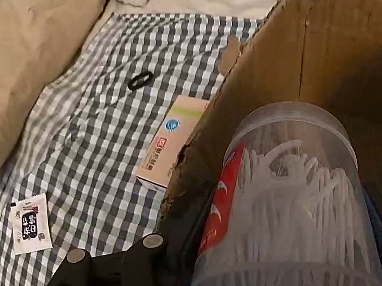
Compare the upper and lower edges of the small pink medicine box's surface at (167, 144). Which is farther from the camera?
the upper edge

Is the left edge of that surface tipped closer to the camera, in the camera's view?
no

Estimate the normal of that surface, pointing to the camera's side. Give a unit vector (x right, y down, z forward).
x=-0.19, y=-0.56, z=-0.81

